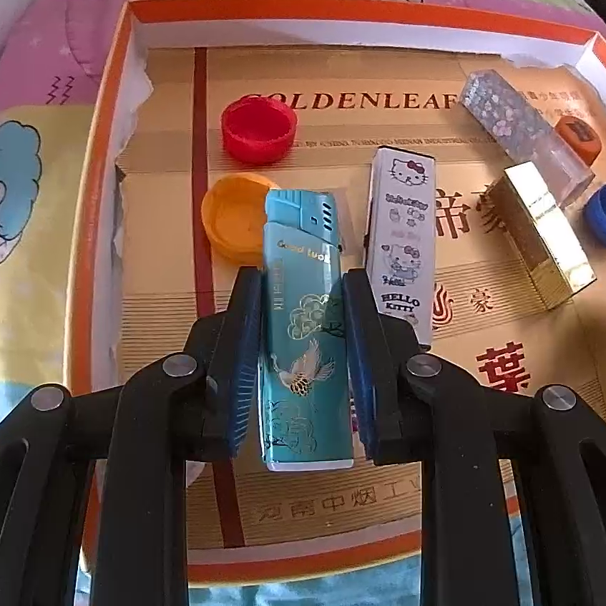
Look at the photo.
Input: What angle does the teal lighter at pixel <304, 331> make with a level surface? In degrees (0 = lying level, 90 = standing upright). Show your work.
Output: Ends: upper <305, 190>; lower <304, 470>
Axis, lower to upper (right, down, forward): [0.01, -0.96, 0.30]
Up: [0.11, -0.34, -0.93]
Result: 3°
